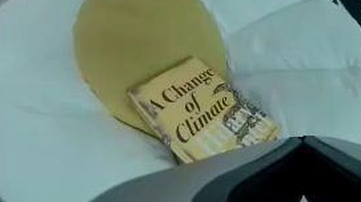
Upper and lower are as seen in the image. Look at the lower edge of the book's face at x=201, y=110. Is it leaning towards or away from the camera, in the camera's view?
Towards the camera.
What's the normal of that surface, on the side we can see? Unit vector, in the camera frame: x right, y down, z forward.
(0.01, -0.51, -0.86)
